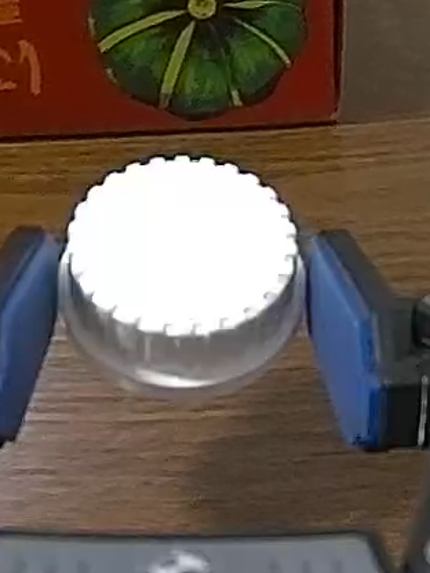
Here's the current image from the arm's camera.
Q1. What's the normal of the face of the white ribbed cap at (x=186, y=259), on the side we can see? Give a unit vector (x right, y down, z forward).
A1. [0.04, -0.62, -0.79]

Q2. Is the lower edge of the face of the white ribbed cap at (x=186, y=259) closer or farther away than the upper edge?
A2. Closer

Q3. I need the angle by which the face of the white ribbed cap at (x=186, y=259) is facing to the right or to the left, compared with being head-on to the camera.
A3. 1° to the right

